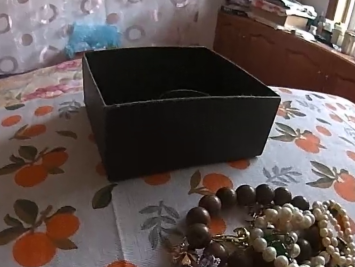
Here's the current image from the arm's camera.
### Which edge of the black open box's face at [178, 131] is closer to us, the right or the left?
left

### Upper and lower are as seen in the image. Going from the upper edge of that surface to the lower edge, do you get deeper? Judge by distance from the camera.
yes

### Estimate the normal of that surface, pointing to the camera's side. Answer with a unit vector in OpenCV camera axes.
(0.38, 0.52, -0.77)

